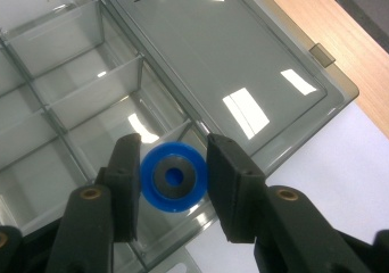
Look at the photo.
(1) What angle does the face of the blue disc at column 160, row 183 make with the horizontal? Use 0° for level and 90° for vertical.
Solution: 16°
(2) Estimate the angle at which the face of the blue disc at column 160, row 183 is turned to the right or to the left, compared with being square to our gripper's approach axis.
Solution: 4° left
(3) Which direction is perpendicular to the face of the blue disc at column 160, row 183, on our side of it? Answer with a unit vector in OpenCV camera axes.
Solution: [0.11, -0.03, -0.99]
